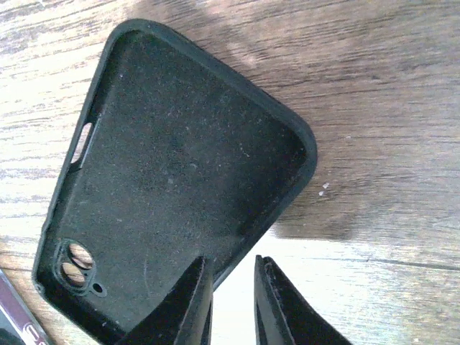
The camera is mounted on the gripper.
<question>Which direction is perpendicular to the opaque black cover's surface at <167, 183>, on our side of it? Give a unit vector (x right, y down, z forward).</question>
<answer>[-0.27, 0.37, -0.89]</answer>
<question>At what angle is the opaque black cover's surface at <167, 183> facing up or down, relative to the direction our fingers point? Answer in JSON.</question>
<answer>{"direction": "up", "degrees": 3}</answer>
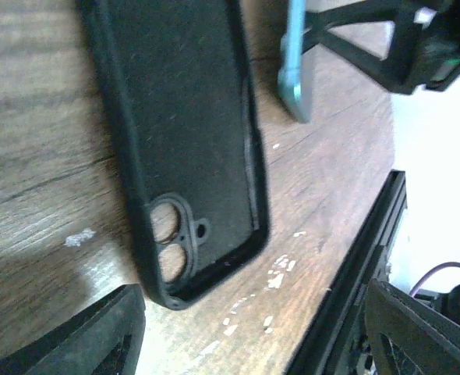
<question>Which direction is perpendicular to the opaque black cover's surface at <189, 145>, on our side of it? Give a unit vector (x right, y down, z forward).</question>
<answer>[0.77, 0.02, -0.63]</answer>
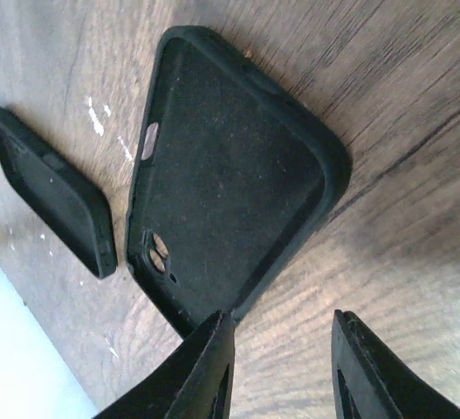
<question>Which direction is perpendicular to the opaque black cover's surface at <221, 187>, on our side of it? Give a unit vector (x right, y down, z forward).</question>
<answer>[-0.70, 0.40, -0.60]</answer>
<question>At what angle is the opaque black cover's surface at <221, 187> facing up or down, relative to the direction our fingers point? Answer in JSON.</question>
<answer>{"direction": "down", "degrees": 5}</answer>
